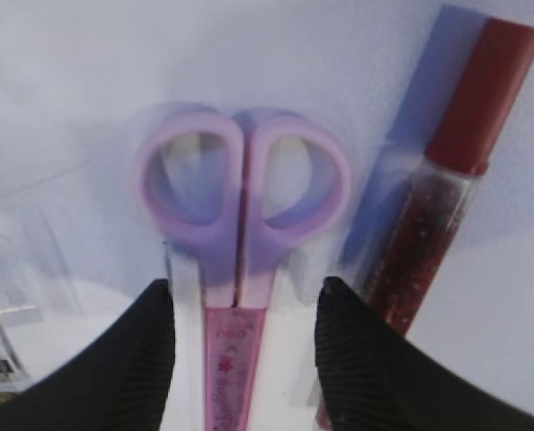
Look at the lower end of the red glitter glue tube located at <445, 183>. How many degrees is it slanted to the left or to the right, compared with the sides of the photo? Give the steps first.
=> Ends: lower <382, 324>; upper <517, 23>
Result: 24 degrees left
